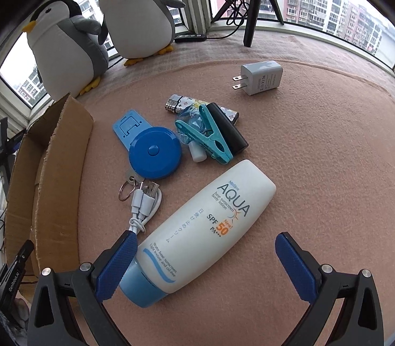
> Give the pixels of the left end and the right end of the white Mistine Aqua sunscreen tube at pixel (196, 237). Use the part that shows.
(127, 297) and (261, 171)
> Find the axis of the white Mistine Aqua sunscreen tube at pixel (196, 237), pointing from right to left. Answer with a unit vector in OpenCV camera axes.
[-0.73, 0.66, -0.21]
